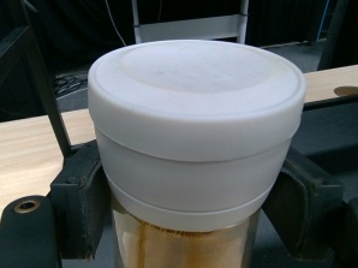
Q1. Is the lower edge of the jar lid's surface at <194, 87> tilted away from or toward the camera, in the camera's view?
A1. Toward

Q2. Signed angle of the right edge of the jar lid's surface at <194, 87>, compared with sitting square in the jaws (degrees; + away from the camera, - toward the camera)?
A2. 0

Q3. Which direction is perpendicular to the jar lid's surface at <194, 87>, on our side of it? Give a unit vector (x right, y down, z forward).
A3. x=0.04, y=-0.80, z=-0.60

